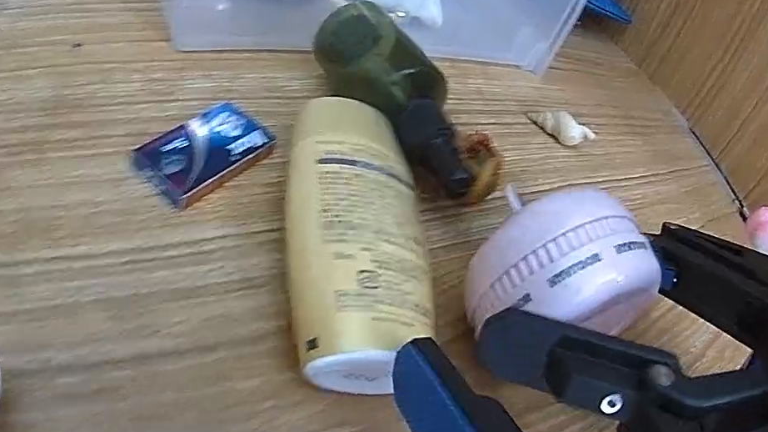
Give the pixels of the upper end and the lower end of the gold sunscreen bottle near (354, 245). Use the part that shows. (342, 95) and (356, 394)
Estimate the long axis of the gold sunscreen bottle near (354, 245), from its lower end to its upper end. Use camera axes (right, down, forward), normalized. (-0.09, -0.78, 0.63)
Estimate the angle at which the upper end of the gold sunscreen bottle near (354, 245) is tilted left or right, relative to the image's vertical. 3 degrees left
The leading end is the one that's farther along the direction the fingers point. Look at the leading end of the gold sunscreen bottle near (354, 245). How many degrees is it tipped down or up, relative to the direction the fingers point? 35 degrees up
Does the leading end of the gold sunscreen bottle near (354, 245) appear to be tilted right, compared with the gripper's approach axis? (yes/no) yes
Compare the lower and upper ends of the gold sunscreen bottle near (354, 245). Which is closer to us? the lower end
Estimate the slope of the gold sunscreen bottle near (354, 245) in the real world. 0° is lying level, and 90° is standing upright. 1 degree
